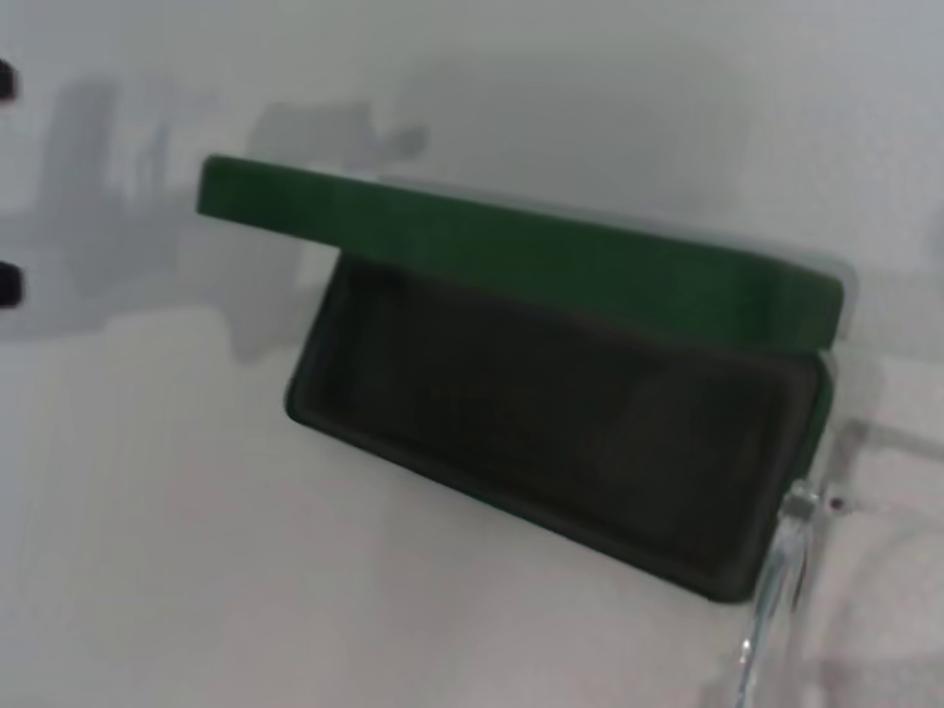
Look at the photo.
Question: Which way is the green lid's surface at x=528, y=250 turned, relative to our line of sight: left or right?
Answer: Left

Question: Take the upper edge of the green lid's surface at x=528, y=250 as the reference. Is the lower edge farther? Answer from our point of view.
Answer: No

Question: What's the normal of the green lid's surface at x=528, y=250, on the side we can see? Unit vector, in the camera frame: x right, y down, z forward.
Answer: (-0.51, -0.14, -0.85)

